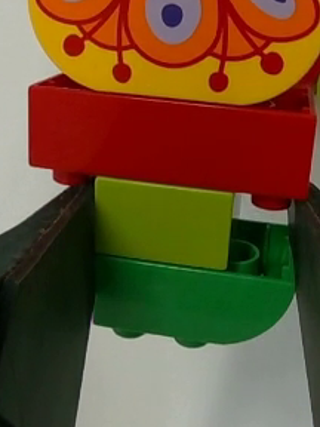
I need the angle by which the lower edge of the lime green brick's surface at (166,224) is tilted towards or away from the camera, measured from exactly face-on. Away from the camera by 24°.
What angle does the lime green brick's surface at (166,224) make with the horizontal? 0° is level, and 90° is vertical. 22°.
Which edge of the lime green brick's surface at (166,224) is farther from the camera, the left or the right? The left edge.
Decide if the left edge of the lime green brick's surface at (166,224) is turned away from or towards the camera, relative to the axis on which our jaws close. Away from the camera.
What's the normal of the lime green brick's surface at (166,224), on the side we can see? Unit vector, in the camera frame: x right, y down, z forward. [-0.24, 0.39, -0.89]
